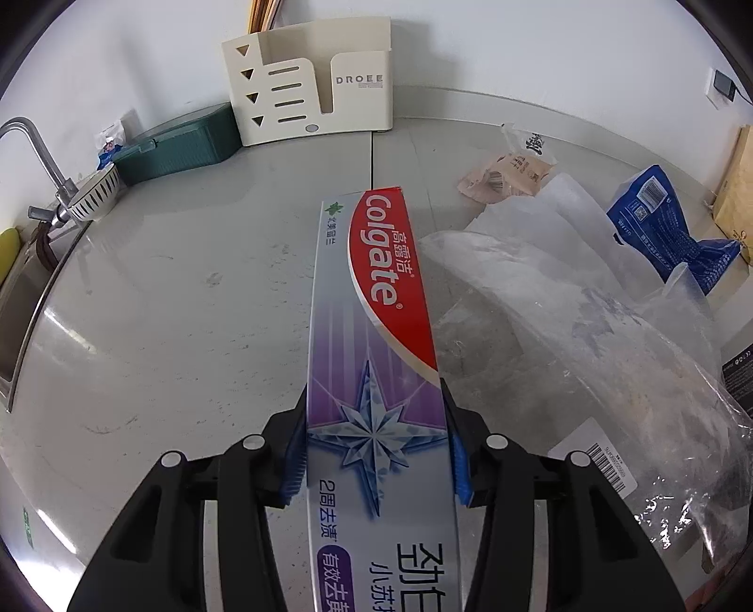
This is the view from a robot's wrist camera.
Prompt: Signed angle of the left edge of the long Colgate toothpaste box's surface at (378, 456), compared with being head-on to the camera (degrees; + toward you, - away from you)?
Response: 0

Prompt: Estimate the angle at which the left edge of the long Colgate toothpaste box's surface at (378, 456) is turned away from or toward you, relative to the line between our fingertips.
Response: 1 deg away.

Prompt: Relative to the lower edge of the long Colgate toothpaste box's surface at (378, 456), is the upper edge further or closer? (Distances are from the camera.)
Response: Further.

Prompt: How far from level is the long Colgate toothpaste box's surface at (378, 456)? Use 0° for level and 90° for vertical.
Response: 5 deg.

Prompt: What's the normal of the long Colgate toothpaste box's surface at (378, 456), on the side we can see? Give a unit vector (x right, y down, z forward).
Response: x=-0.01, y=-0.62, z=-0.78

